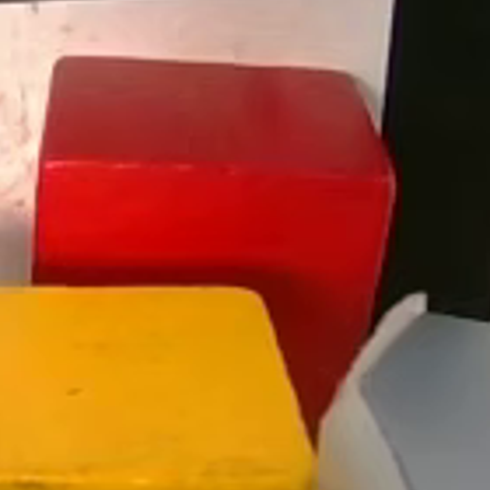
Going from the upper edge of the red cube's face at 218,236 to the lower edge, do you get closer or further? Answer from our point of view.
further

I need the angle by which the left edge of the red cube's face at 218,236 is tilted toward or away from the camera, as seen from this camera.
toward the camera by 3 degrees

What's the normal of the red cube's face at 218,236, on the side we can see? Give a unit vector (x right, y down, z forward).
[0.07, 0.35, -0.93]

